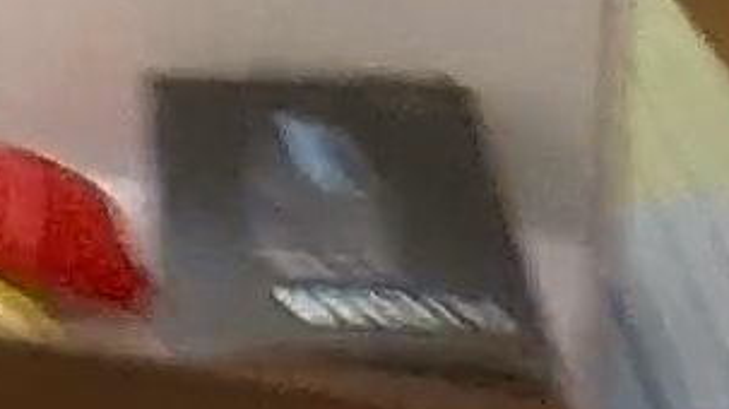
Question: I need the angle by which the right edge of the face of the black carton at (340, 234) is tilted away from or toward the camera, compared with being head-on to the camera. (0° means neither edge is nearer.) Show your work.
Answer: Normal (right, down, forward): (0.06, -0.87, -0.50)
Result: 6° away

